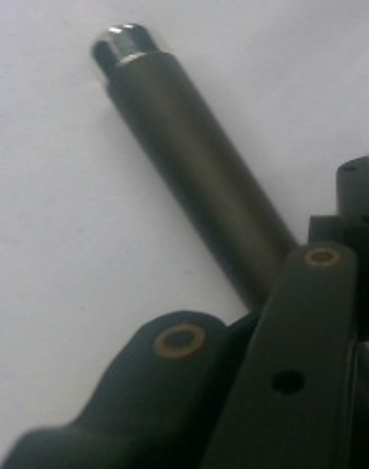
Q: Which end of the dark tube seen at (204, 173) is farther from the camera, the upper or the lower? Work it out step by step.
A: Ends: upper (110, 28); lower (283, 293)
Axis, lower to upper (right, down, forward): x=-0.51, y=-0.83, z=0.20
Result: upper
